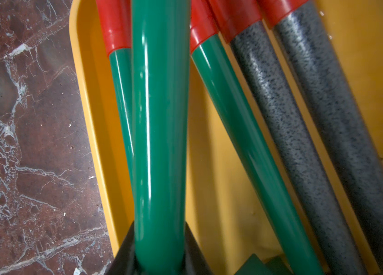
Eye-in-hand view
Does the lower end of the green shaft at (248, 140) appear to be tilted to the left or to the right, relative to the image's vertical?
right
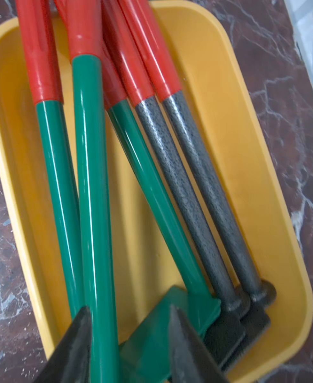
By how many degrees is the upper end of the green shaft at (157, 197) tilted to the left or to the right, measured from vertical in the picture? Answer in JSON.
{"direction": "left", "degrees": 23}
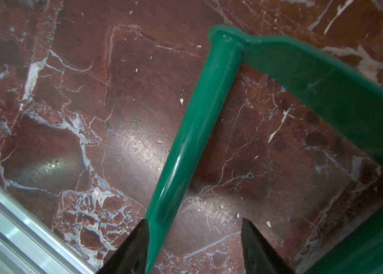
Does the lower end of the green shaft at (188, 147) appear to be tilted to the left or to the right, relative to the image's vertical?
left
